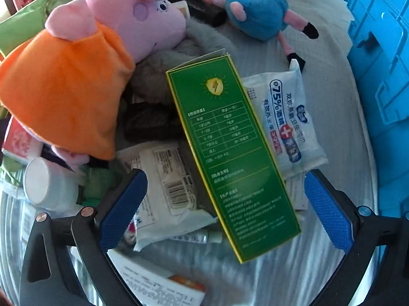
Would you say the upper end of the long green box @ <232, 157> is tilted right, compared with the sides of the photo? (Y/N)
N
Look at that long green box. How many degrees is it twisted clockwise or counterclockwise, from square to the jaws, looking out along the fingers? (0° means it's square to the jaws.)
Counterclockwise by 24°
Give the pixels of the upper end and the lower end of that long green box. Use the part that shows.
<194, 59> and <272, 252>
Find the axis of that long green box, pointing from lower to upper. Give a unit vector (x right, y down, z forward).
x=-0.35, y=-0.93, z=0.06
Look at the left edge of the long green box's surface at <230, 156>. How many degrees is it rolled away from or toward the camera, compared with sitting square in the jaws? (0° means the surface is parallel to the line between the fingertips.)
Toward by 9°
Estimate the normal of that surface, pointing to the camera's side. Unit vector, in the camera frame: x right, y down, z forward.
x=0.05, y=-0.08, z=-1.00
